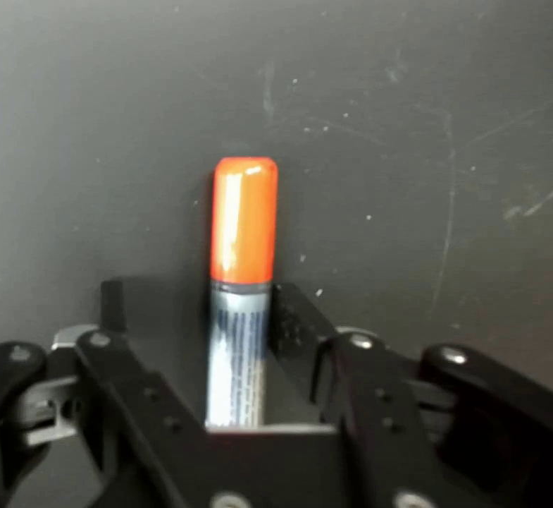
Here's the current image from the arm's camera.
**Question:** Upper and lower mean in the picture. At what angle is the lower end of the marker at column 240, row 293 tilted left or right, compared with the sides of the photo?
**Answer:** 3 degrees left

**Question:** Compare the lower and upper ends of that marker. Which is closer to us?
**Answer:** the upper end

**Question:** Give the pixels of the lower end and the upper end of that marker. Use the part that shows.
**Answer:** column 233, row 432 and column 248, row 157

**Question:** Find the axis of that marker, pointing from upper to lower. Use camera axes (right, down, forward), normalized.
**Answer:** x=-0.07, y=0.97, z=0.23

